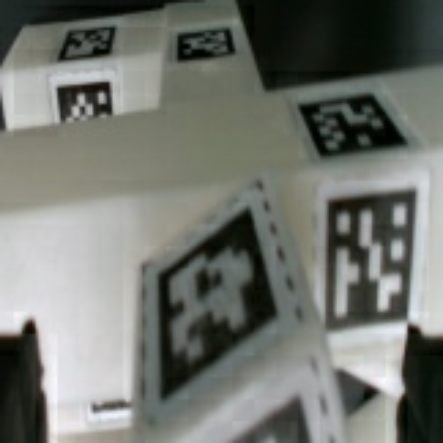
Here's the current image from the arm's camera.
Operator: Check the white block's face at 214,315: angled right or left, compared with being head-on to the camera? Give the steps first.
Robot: Normal (right, down, forward): [-0.35, -0.77, -0.53]
Result: left
